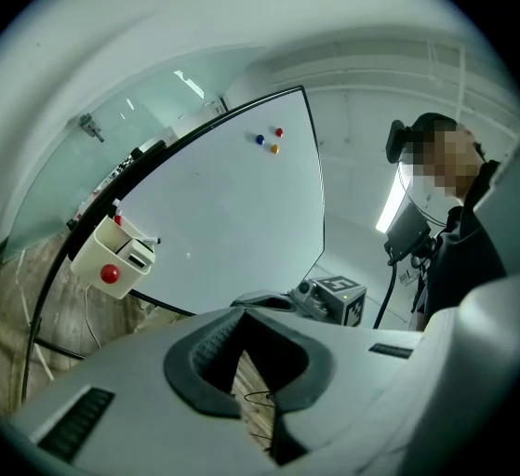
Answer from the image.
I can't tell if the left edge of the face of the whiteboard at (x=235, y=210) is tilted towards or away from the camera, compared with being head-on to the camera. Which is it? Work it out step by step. Normal (right, down, forward): [0.68, 0.37, -0.63]
Result: Towards
